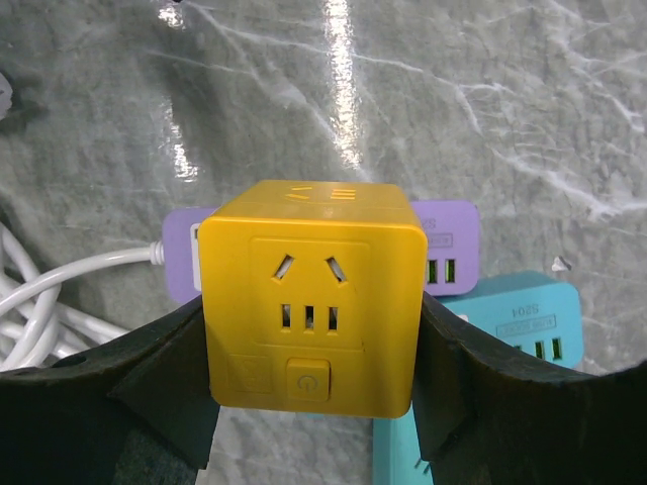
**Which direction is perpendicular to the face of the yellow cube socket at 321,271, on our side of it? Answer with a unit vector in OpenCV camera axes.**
(-0.08, 0.29, -0.95)

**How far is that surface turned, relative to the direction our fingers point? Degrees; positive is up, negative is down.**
33

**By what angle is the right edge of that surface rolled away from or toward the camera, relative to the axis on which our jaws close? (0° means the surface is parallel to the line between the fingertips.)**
Toward the camera by 3°

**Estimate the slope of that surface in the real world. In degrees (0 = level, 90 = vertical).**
12°

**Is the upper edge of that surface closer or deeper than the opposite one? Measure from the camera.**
Closer

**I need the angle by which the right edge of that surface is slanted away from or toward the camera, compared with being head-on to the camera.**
Toward the camera by 5°

